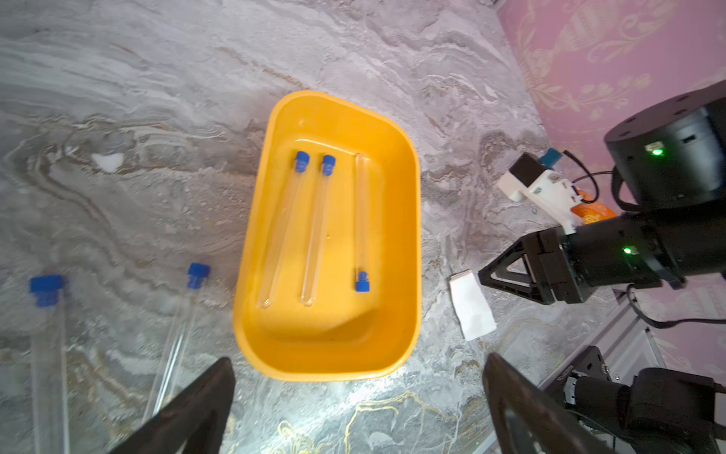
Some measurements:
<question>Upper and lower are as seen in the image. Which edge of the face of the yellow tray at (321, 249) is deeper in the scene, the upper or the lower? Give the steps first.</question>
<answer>Normal (right, down, forward): (0.44, -0.24, -0.87)
Result: upper</answer>
